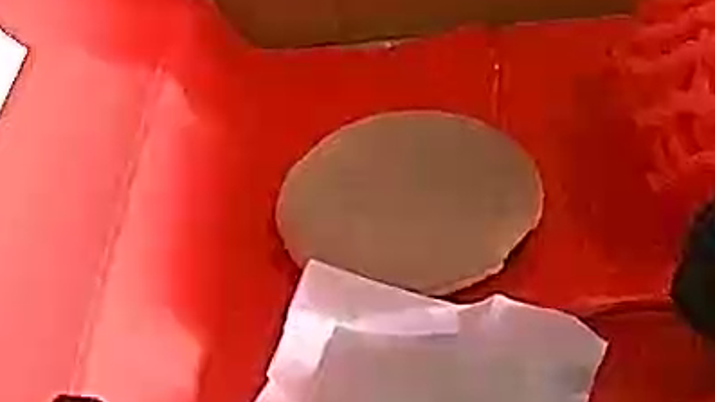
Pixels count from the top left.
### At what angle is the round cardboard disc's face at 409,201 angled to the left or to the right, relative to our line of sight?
5° left

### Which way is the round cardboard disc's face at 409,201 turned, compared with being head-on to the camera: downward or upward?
up

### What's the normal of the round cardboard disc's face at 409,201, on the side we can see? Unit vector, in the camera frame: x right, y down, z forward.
(-0.09, -0.74, -0.67)

